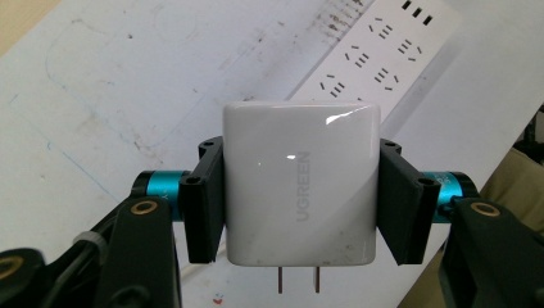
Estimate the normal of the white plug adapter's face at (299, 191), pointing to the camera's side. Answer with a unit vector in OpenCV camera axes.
[-0.01, 0.09, -1.00]
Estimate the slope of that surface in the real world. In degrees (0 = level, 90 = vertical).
14°
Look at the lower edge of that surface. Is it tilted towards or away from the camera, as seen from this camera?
away from the camera
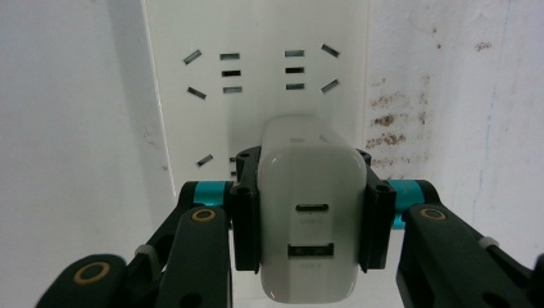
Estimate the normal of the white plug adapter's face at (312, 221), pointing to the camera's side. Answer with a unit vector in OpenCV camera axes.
[0.07, 0.27, -0.96]
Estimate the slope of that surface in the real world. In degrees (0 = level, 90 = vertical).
2°
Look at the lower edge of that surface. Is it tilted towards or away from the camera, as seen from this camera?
away from the camera
